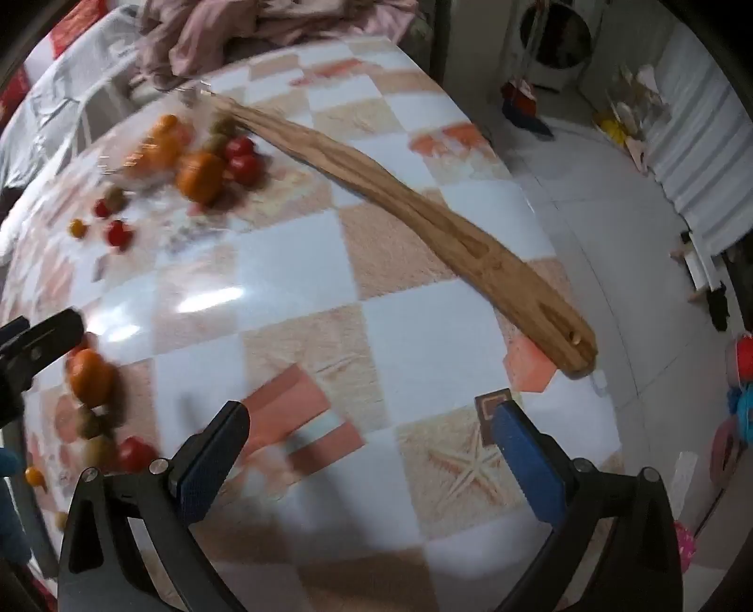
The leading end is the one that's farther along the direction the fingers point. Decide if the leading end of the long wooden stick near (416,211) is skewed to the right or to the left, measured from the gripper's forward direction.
Left.
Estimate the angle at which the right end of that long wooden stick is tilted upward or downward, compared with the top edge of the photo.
Down by 35°.
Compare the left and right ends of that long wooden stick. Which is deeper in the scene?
Left.
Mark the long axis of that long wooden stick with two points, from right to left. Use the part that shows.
(593,369) and (208,100)
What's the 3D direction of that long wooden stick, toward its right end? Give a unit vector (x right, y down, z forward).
(0.71, 0.65, -0.29)
